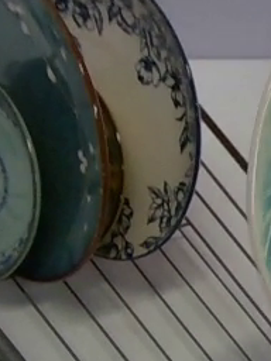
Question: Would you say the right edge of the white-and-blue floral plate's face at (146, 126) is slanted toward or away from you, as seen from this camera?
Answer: toward

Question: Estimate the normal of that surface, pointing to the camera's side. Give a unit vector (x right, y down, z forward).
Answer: (-0.78, 0.02, -0.62)

